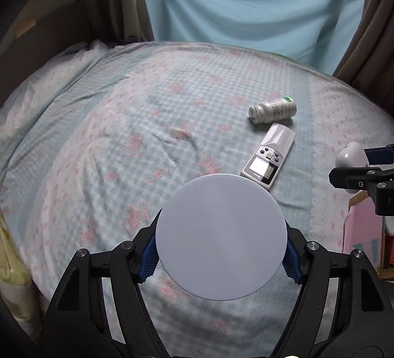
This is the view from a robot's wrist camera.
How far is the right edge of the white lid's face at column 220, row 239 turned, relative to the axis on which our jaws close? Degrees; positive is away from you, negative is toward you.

2

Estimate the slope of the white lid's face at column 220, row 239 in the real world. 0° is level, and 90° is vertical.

5 degrees

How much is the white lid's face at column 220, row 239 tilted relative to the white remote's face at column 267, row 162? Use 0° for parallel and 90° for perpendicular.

6 degrees

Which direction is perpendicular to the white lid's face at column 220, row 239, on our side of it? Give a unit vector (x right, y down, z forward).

(-0.07, -0.33, -0.94)

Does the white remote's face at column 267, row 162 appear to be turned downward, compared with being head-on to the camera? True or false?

false

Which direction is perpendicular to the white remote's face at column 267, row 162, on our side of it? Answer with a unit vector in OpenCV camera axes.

(-0.10, -0.43, -0.90)

